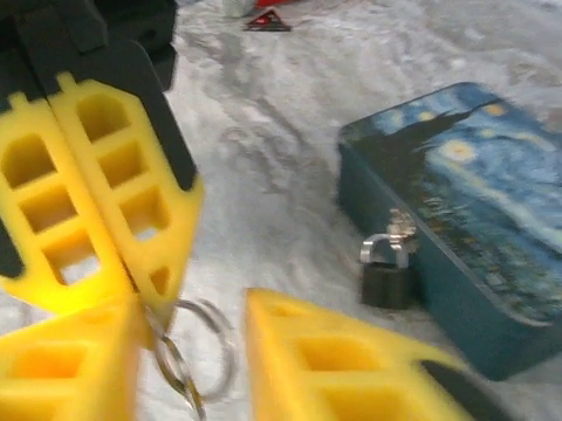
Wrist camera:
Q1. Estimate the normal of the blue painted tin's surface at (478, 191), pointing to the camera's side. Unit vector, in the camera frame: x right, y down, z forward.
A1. [-0.03, -0.63, -0.77]

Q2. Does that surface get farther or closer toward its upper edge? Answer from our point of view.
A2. farther

